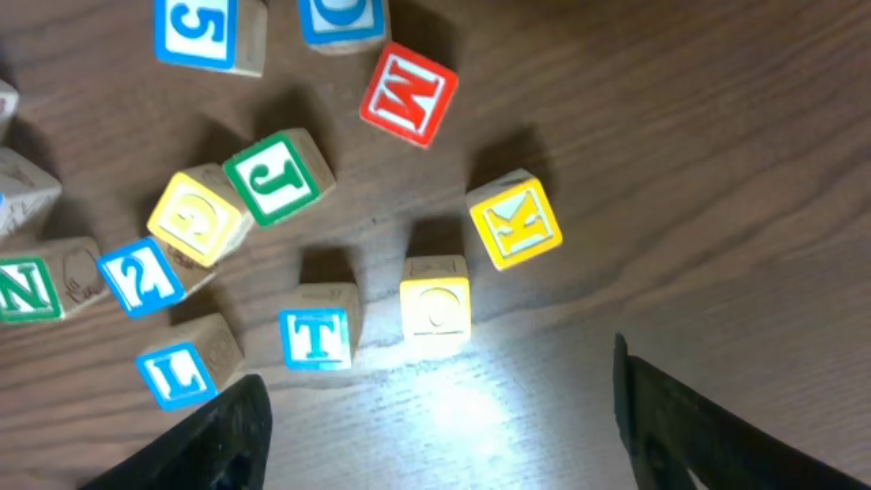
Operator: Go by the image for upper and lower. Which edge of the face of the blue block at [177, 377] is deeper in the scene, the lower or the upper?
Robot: lower
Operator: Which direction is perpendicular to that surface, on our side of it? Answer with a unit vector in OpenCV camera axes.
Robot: x=0.01, y=0.28, z=-0.96
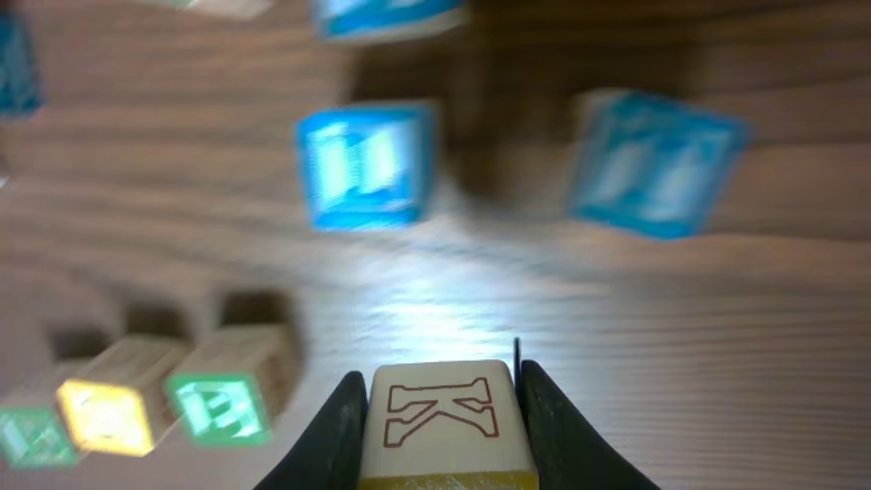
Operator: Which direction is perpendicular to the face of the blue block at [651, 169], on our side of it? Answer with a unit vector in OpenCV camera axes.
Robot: x=-0.16, y=0.38, z=-0.91
